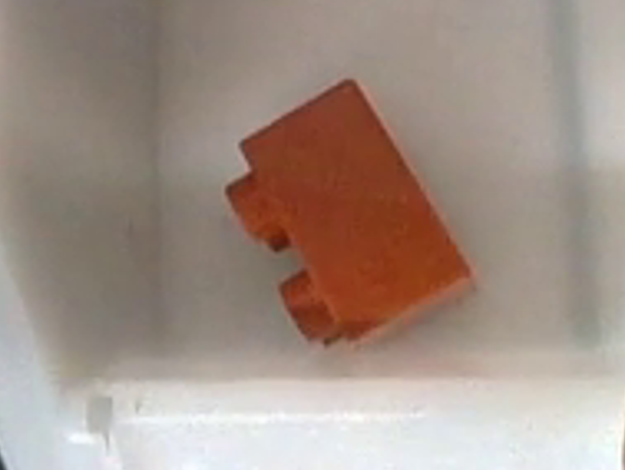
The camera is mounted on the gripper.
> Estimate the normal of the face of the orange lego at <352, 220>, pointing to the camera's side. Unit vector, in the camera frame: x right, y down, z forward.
(-0.15, -0.10, -0.98)
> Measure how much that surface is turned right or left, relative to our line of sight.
7° left
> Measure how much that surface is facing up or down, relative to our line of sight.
6° up
